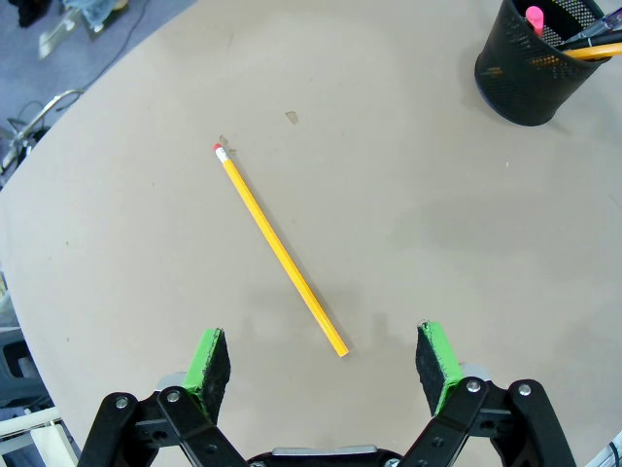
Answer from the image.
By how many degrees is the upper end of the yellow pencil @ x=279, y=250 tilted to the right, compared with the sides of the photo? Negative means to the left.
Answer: -32
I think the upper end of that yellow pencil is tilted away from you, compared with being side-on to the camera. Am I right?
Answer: Yep
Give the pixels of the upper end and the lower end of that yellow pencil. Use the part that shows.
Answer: x=215, y=144 and x=345, y=354
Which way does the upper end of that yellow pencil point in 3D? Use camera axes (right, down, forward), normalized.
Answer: x=-0.53, y=-0.83, z=0.18
